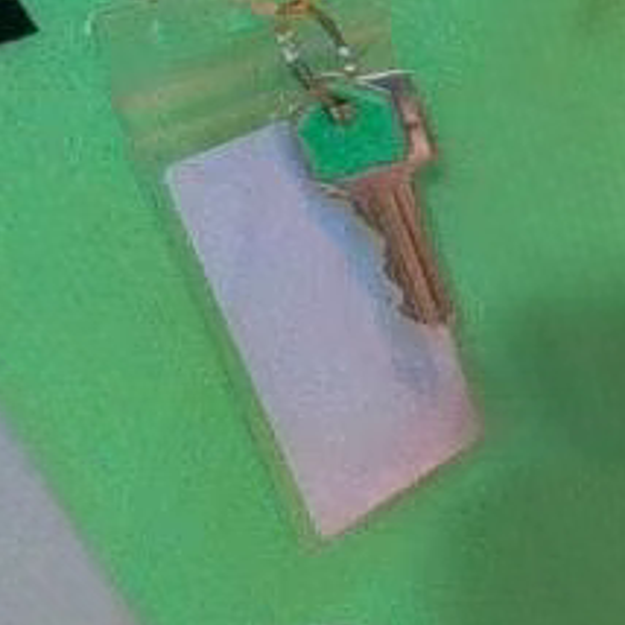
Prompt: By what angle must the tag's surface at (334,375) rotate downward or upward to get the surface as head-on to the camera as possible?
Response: Turn it 11 degrees upward

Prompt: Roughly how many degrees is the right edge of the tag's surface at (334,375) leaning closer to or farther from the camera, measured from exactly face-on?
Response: 32 degrees farther from the camera

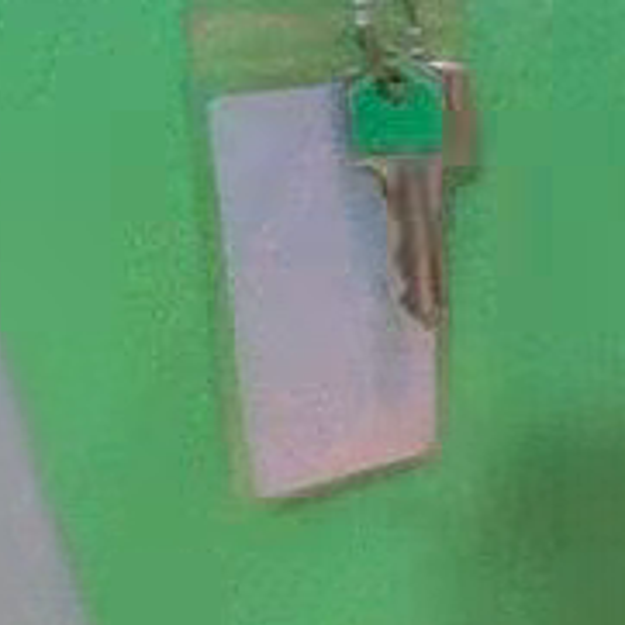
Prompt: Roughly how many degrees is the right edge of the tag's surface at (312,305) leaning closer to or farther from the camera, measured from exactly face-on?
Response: 26 degrees farther from the camera

